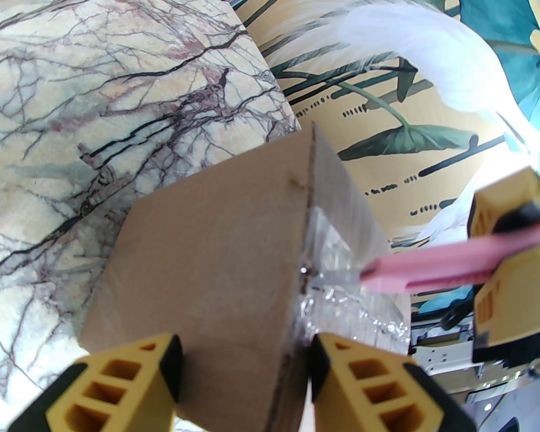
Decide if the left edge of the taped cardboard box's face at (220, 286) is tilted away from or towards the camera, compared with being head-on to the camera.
Away.
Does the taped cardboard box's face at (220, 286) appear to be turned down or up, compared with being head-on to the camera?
Up.
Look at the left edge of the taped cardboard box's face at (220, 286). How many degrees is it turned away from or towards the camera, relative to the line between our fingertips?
40 deg away.
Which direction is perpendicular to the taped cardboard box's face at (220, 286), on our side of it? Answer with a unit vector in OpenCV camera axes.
[-0.56, -0.48, -0.67]
